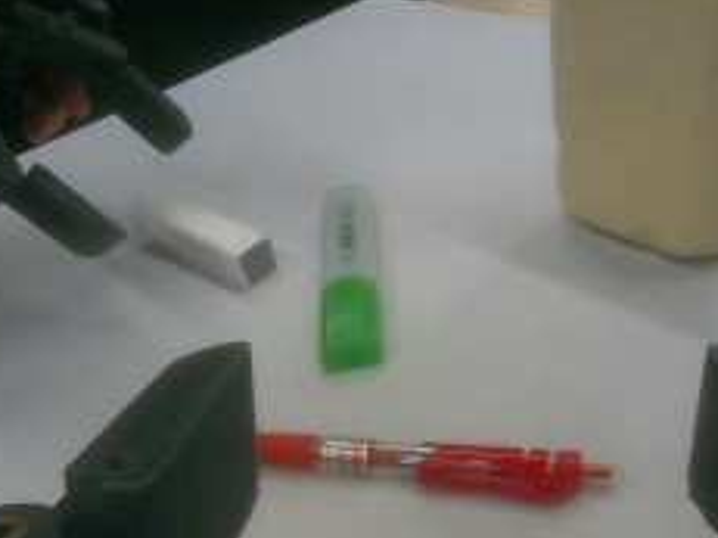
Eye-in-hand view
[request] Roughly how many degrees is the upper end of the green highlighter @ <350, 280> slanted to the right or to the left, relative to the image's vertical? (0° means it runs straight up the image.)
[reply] 0 deg.
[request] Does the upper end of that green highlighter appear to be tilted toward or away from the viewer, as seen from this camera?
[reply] Away.
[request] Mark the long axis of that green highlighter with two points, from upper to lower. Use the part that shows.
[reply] <351, 187> and <349, 371>
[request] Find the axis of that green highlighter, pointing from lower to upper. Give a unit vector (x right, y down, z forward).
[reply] (0.00, -0.60, 0.80)
